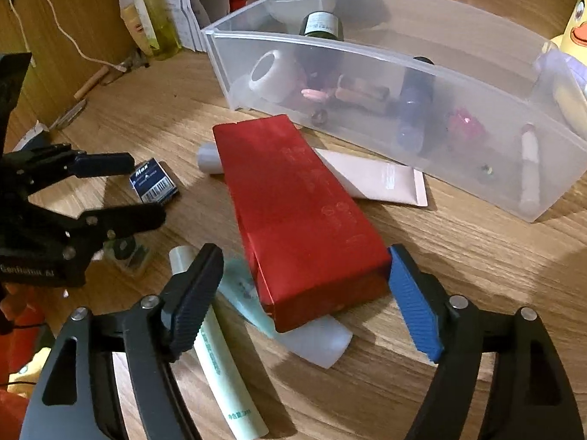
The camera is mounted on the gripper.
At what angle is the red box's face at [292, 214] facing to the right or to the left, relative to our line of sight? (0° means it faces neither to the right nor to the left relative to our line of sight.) 0 degrees.
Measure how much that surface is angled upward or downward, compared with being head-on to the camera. 41 degrees upward.
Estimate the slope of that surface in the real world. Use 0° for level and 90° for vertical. 14 degrees.
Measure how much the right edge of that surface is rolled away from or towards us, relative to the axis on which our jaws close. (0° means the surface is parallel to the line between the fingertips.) 1 degree away from us.
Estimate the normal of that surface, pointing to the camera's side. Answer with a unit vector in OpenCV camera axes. (0.00, -0.64, -0.77)
